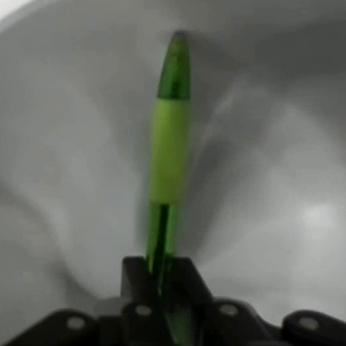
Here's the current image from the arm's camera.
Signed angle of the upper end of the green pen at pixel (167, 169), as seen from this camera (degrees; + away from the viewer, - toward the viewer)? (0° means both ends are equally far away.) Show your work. Ends: upper (179, 33); lower (156, 294)
Axis, lower to upper (right, down, forward): x=0.07, y=-0.97, z=-0.22
Result: -13
